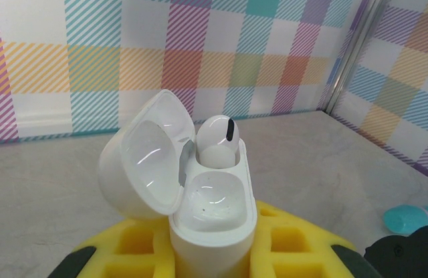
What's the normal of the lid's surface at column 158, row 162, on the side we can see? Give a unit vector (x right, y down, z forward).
x=0.82, y=-0.51, z=-0.27
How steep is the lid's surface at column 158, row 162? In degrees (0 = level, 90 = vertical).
44 degrees
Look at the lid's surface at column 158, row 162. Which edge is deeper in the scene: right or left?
the right edge
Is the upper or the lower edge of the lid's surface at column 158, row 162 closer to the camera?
the lower edge
